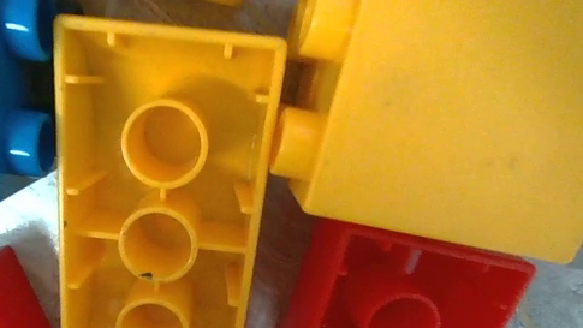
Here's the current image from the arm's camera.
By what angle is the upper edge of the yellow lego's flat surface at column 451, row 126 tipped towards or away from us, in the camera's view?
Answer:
8° towards us.
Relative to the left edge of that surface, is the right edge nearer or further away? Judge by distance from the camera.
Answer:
Further away.
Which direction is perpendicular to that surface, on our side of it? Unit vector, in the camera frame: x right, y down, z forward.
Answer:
x=0.12, y=0.18, z=-0.98
